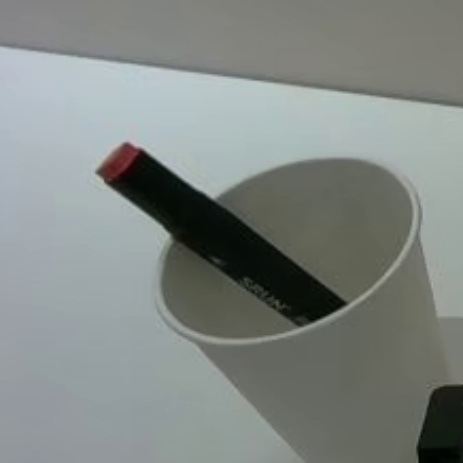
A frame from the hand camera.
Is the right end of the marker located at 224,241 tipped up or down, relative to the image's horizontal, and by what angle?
36 deg down
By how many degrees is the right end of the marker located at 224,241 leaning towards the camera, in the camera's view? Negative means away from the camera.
-17
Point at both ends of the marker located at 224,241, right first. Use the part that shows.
332,317 and 107,157
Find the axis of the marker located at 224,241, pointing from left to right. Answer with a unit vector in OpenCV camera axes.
(0.75, 0.60, 0.29)
